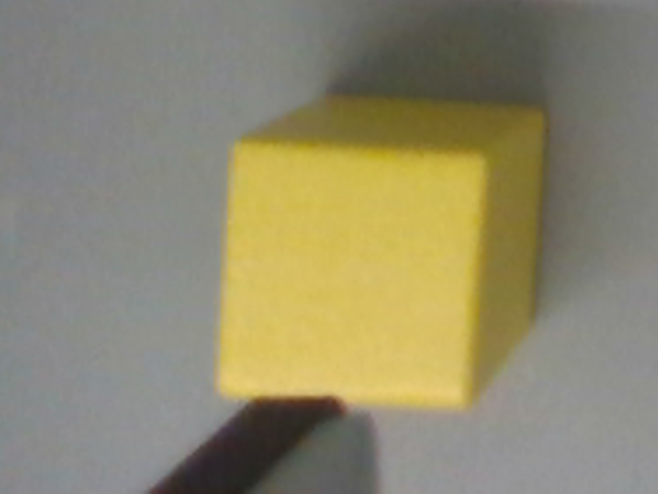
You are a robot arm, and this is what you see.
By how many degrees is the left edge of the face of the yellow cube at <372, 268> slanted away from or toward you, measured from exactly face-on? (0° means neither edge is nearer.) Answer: 13° away.
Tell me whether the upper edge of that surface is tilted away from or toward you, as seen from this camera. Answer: Toward.
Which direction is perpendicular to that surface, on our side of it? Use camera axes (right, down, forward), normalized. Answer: (-0.25, 0.20, -0.95)
